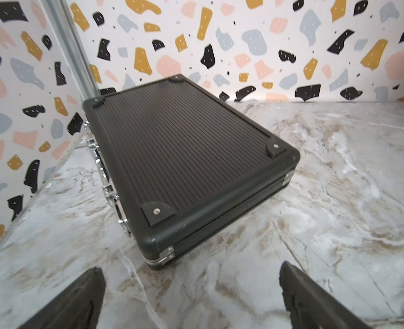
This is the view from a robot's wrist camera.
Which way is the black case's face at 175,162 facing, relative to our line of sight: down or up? up
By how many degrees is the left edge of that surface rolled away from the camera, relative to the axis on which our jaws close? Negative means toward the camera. 1
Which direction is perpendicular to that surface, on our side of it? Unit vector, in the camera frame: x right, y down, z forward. (0.02, -0.73, -0.68)
